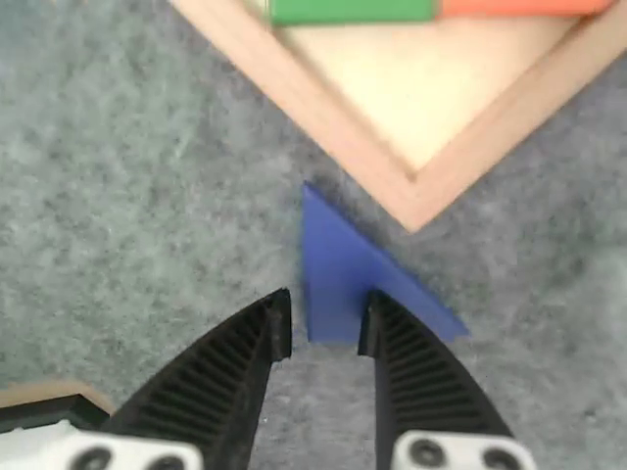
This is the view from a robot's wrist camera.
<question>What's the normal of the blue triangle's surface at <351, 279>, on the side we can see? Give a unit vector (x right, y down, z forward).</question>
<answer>x=0.01, y=0.43, z=-0.90</answer>
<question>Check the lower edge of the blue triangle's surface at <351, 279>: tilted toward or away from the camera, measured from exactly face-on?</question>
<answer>away</answer>
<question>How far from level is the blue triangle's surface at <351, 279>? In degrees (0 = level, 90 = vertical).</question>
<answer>4 degrees</answer>
